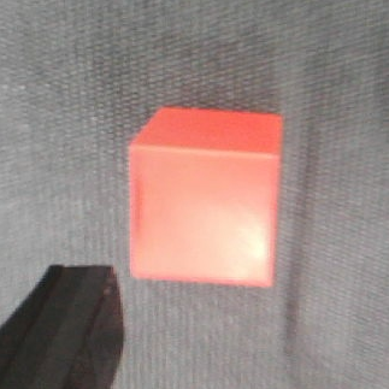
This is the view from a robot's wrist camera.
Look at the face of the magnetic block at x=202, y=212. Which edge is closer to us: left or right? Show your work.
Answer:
Normal (right, down, forward): [-0.16, 0.34, -0.93]
Result: the right edge
